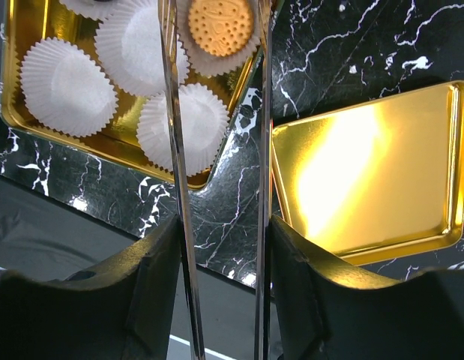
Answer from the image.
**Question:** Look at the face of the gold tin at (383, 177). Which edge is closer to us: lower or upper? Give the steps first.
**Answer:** Normal (right, down, forward): x=-0.02, y=0.43, z=-0.90
Result: The upper edge

